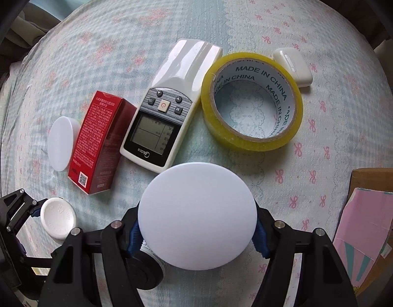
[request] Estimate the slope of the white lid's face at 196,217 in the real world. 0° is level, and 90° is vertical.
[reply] 6 deg
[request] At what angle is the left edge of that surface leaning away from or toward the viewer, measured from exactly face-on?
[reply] 2 deg away
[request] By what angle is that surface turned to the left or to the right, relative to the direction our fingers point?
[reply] 2 deg left
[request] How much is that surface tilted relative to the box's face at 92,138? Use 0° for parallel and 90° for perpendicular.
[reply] 5 deg
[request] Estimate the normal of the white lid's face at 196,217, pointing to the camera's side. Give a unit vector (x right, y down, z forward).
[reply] x=-0.04, y=-0.13, z=-0.99
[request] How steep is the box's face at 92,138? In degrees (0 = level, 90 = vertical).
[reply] 1 deg
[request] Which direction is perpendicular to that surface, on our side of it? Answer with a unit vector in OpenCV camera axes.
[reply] x=-0.05, y=-0.04, z=-1.00
